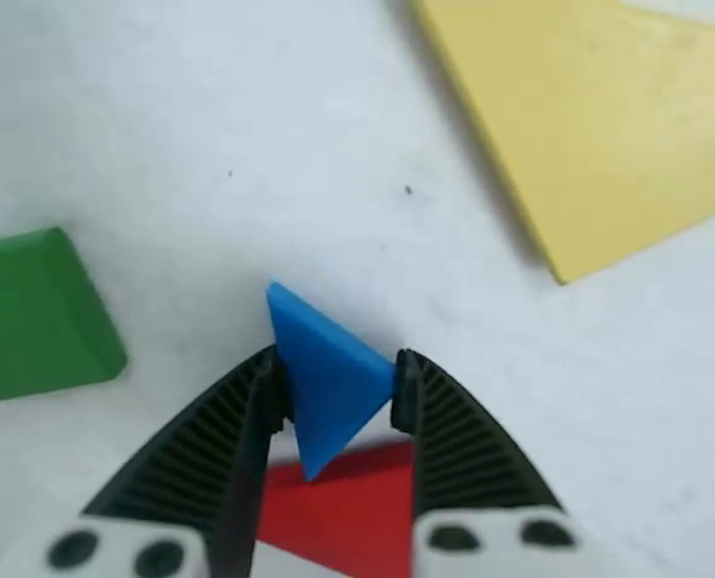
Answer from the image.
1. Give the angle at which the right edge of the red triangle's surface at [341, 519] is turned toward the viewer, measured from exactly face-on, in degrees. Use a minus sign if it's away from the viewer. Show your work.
Normal (right, down, forward): [-0.02, 0.44, -0.90]
Result: 4
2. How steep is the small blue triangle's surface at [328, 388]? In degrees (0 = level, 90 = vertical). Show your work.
Normal (right, down, forward): [-0.24, 0.38, -0.89]
Up: [-0.02, 0.44, -0.90]
Result: 13°.
